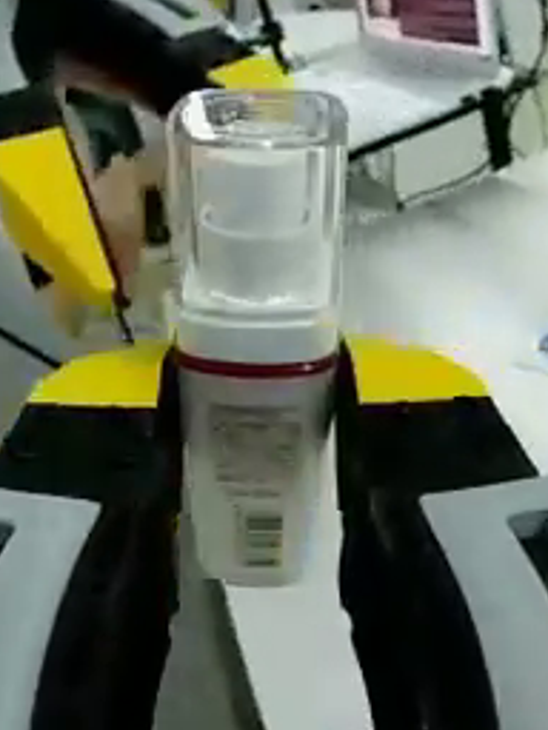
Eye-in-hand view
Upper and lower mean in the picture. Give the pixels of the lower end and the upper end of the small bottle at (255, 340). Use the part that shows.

(255, 583) and (256, 92)

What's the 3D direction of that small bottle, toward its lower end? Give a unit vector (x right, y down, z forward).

[-0.01, 0.86, 0.51]

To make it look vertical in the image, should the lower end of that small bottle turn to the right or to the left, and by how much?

0 degrees

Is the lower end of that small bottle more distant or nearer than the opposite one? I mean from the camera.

more distant

